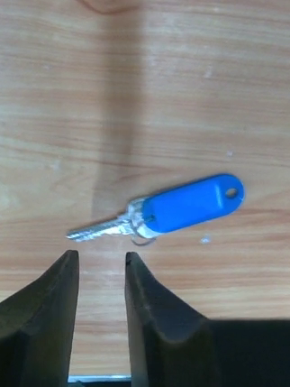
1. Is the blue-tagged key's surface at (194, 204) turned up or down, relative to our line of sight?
Down
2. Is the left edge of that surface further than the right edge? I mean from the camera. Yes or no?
No
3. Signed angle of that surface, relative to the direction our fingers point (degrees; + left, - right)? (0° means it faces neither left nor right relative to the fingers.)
-3
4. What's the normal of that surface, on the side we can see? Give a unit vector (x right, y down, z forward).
x=0.13, y=0.46, z=-0.88
